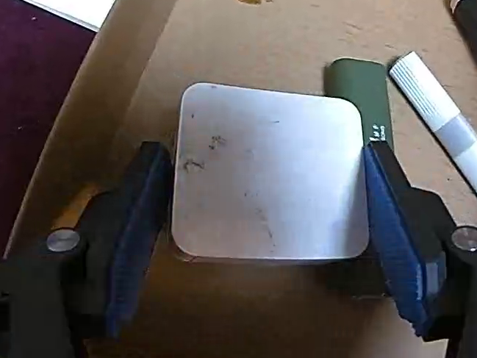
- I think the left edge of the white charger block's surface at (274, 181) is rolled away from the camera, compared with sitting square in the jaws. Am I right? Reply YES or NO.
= NO
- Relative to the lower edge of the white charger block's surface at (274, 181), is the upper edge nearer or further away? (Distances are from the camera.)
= further away
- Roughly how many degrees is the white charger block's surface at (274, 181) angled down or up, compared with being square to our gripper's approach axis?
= up by 43 degrees
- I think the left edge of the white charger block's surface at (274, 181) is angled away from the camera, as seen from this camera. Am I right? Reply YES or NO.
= NO
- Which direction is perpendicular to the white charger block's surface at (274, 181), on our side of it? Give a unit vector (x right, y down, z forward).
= x=0.18, y=-0.15, z=-0.97
